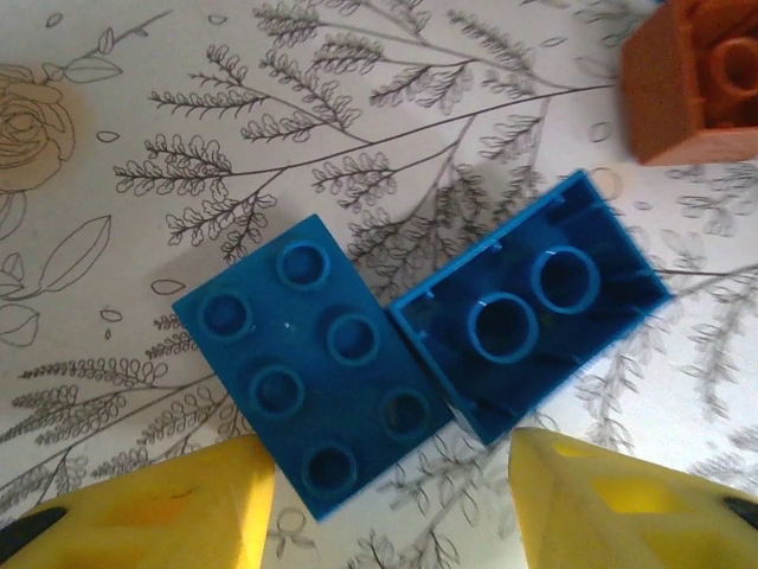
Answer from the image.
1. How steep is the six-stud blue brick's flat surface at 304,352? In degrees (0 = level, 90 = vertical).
1 degree
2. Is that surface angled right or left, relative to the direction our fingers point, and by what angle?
8 degrees right
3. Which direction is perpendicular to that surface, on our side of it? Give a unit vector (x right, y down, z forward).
x=0.09, y=-0.09, z=-0.99
